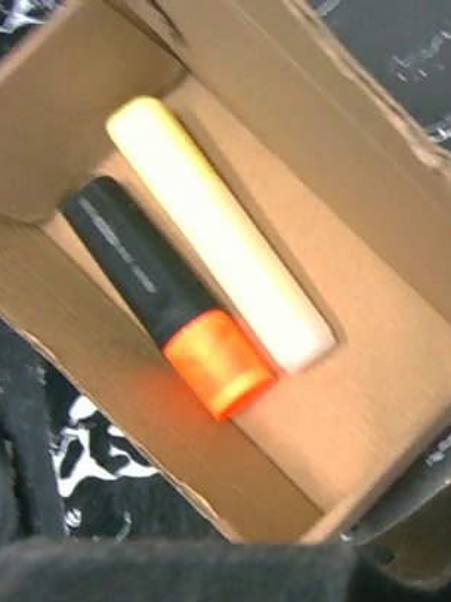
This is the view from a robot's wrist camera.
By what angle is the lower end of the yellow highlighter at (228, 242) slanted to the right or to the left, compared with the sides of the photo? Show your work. Ends: lower (312, 362); upper (128, 102)
Result: 35 deg right
